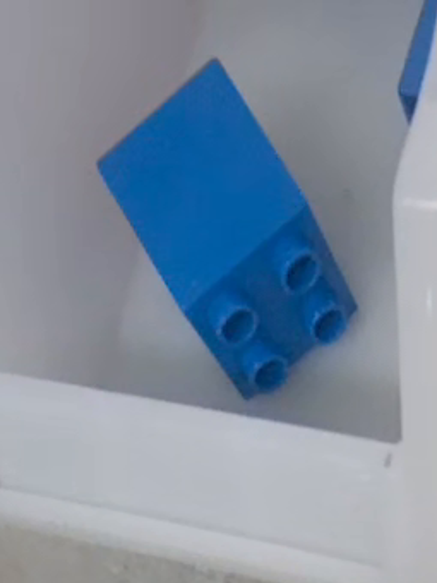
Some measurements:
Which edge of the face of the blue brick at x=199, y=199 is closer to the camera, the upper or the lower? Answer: lower
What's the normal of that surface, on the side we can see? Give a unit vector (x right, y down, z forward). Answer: x=-0.41, y=-0.52, z=-0.75
